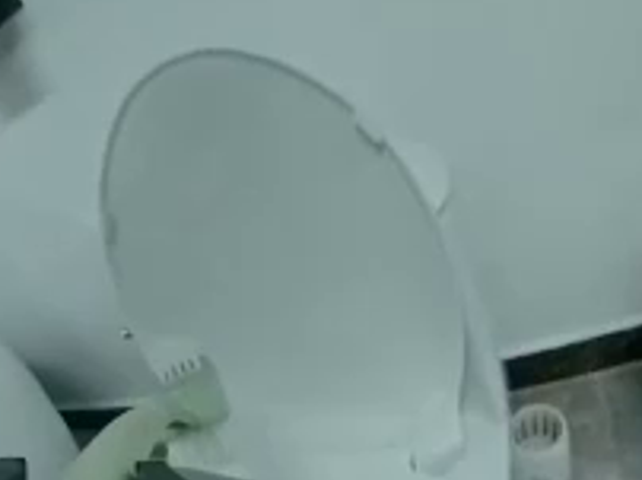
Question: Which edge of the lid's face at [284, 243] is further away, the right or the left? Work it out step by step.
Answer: Normal (right, down, forward): (-0.15, 0.39, -0.91)
Result: left

